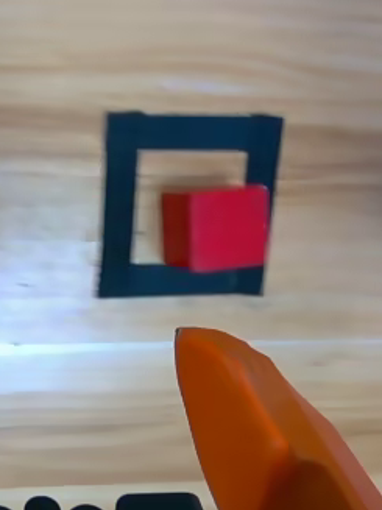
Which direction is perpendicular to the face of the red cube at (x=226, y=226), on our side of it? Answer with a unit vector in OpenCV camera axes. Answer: x=0.44, y=0.16, z=-0.88
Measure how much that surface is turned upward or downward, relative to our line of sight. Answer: 8 degrees downward.
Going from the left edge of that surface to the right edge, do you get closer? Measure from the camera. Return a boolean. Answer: False
